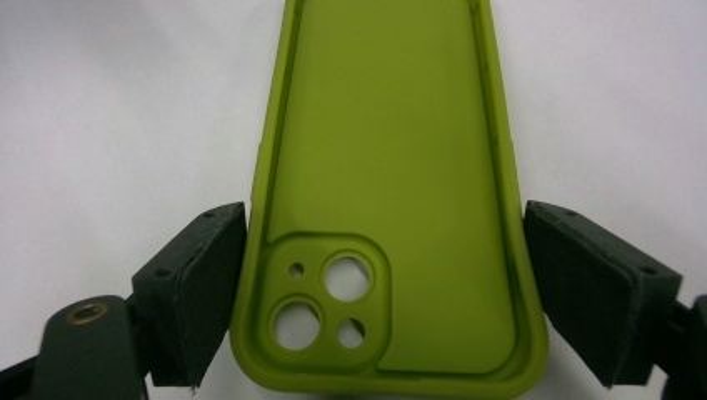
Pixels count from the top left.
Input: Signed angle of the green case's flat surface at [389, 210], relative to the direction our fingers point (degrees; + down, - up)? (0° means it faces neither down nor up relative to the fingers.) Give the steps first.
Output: Normal (right, down, forward): x=0.00, y=-0.40, z=-0.92
Fingers: x=-0.01, y=-0.30, z=0.96
Result: -41
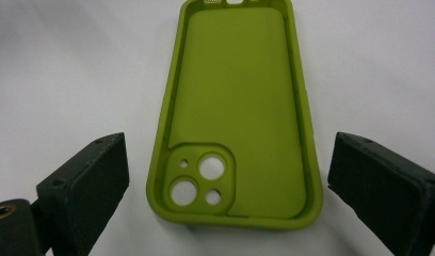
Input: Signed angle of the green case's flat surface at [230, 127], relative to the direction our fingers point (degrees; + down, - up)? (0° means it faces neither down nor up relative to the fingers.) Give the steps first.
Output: Normal (right, down, forward): x=-0.06, y=-0.46, z=-0.89
Fingers: x=-0.04, y=-0.30, z=0.95
Result: -45
